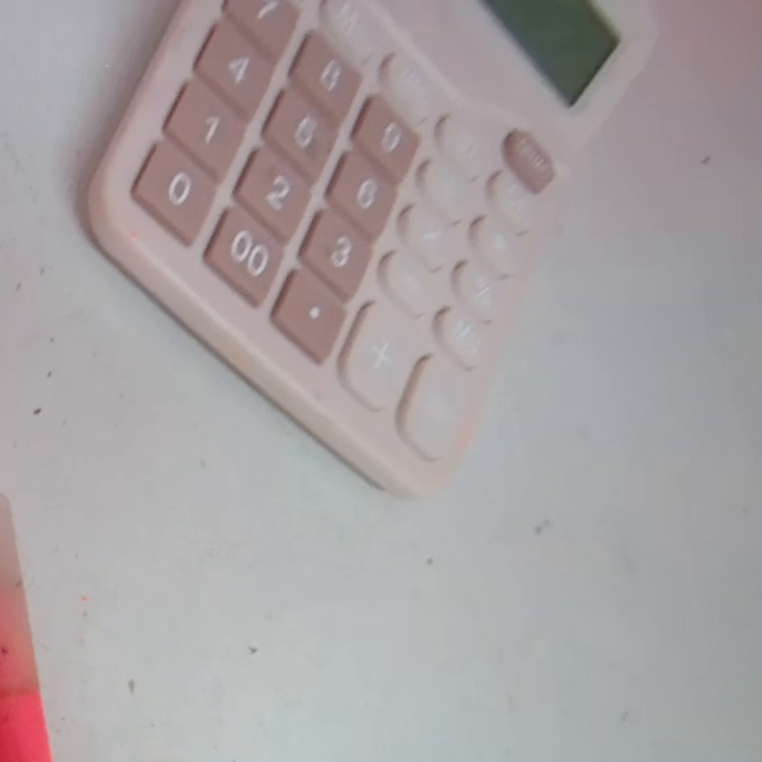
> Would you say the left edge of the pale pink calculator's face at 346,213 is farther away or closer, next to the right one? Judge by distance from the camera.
Closer
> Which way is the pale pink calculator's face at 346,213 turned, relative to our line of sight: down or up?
Up
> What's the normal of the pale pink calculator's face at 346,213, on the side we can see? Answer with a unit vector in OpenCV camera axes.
(0.74, -0.24, -0.63)
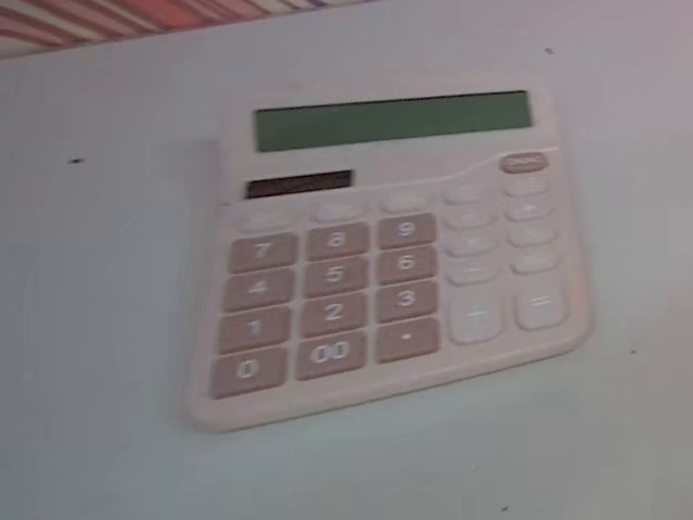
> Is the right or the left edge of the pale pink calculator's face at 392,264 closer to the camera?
Right
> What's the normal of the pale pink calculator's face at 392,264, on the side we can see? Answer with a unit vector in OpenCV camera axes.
(-0.25, -0.62, -0.74)
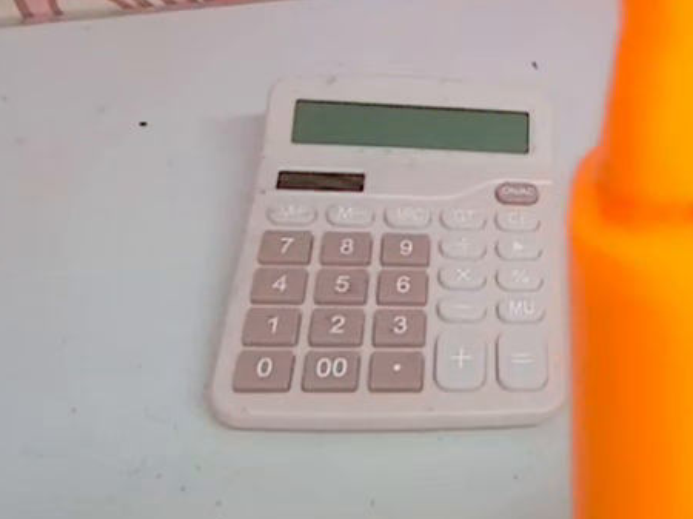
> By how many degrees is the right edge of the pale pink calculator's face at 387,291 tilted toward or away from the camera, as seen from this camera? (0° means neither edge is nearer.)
0°
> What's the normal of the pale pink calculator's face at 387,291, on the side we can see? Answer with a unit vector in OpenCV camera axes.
(-0.02, -0.65, -0.76)
